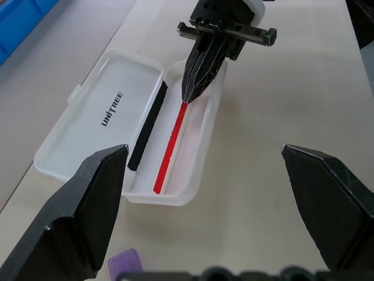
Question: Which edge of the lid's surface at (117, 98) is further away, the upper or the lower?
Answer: Upper

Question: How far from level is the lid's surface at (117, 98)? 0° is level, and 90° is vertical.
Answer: 26 deg

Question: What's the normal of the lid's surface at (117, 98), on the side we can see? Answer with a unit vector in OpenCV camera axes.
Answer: x=0.32, y=-0.43, z=-0.84

